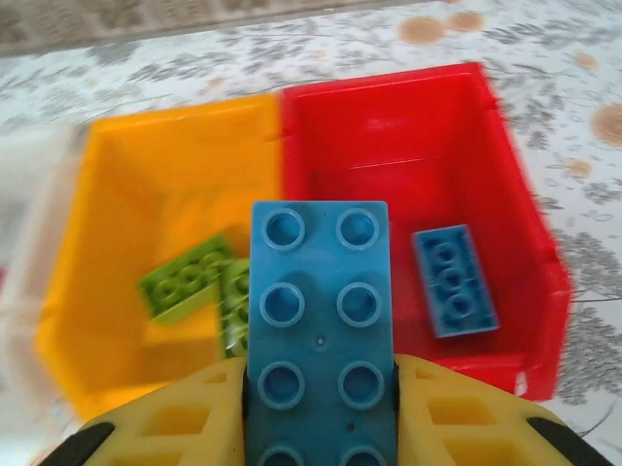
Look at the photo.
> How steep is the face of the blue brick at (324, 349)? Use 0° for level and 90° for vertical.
17 degrees.
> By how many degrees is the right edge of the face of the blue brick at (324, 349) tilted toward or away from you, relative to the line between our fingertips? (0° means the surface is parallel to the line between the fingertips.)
Toward by 1 degree.
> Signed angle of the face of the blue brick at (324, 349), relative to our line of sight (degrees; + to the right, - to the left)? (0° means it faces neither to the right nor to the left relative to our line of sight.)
0
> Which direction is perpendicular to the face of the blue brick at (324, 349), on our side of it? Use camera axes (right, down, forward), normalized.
[-0.03, -0.19, -0.98]
